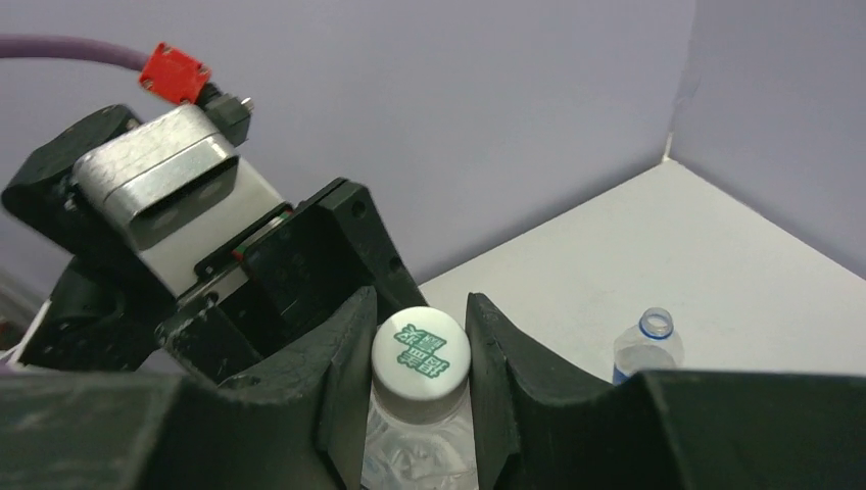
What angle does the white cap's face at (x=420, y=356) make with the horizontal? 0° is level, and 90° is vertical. 13°
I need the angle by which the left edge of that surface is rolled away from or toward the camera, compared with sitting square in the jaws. 2° away from the camera
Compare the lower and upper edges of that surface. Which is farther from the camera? the upper edge
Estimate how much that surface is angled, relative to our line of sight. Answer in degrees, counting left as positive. 3
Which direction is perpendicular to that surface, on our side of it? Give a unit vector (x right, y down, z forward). (-0.02, -0.56, -0.83)
